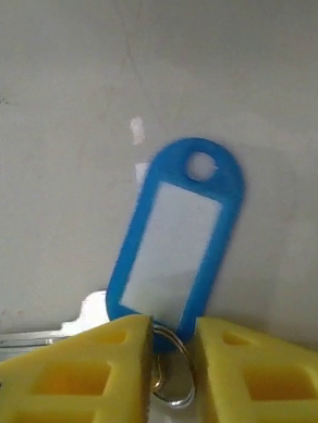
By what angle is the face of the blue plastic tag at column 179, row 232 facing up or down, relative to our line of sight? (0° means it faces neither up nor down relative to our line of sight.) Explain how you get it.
Normal (right, down, forward): x=-0.41, y=0.04, z=-0.91
Result: down by 5 deg

